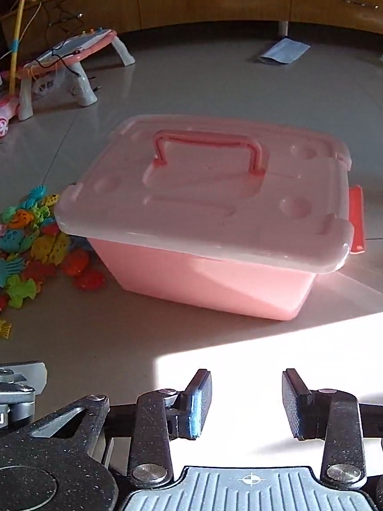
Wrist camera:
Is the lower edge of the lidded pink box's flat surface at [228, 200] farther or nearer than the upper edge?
nearer
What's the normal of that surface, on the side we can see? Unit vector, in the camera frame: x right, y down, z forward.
(-0.12, -0.60, -0.79)
